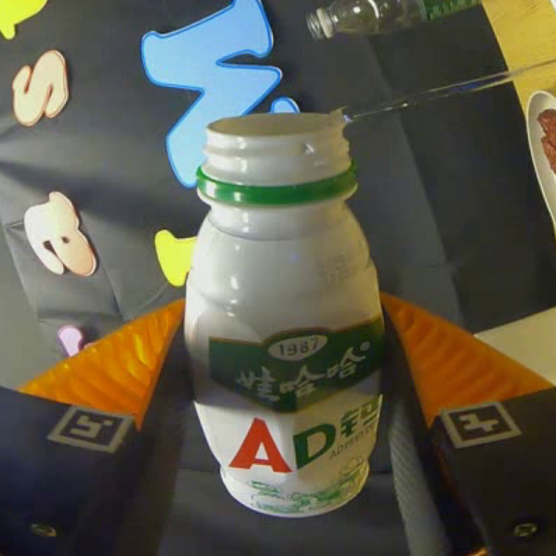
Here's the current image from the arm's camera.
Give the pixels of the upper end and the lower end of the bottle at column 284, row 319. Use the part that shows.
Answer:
column 289, row 113 and column 280, row 516
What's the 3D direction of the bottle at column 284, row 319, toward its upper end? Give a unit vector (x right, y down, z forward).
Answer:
(0.02, -0.95, -0.33)
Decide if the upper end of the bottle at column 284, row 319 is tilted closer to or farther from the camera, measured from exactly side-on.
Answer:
closer
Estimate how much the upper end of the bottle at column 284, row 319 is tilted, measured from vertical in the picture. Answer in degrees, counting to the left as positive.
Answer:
-1
